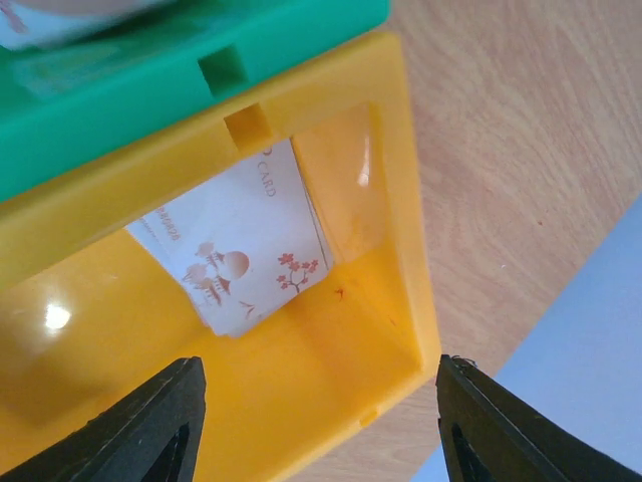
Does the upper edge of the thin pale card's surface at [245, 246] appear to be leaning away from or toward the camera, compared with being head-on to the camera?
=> Toward
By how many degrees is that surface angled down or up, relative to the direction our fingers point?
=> Down by 7°
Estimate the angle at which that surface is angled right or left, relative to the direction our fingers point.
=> Right by 27°
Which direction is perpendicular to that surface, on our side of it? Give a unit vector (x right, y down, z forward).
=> (0.45, 0.49, -0.75)
